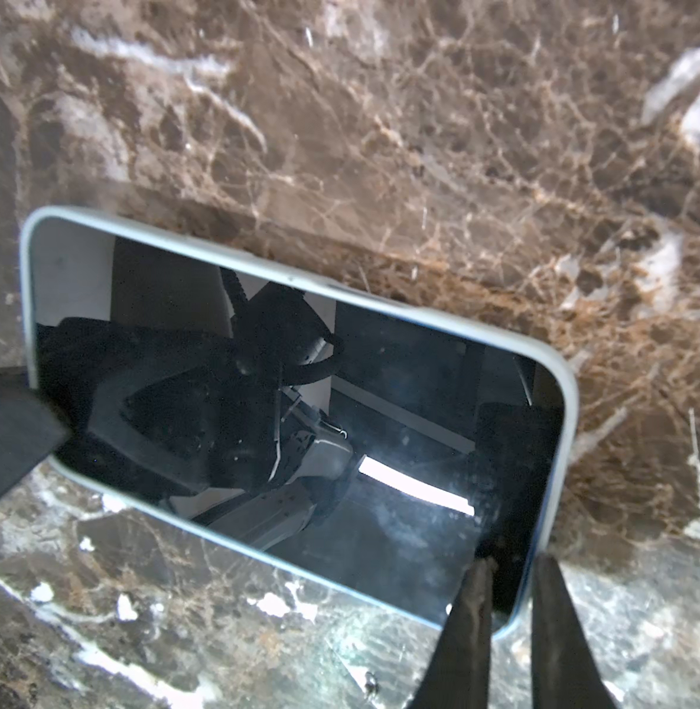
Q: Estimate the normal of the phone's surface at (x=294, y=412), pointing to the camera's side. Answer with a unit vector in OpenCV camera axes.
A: x=-0.51, y=0.21, z=-0.84
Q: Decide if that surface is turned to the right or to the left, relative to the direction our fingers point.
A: left
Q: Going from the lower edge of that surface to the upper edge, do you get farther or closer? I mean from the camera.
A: closer
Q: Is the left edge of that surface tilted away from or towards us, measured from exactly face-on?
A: away
